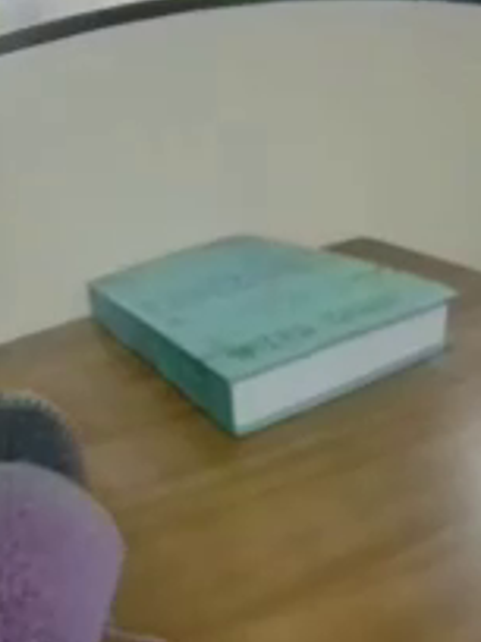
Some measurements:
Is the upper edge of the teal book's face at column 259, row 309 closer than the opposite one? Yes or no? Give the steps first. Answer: Normal (right, down, forward): (-0.12, -0.91, -0.39)
Result: no
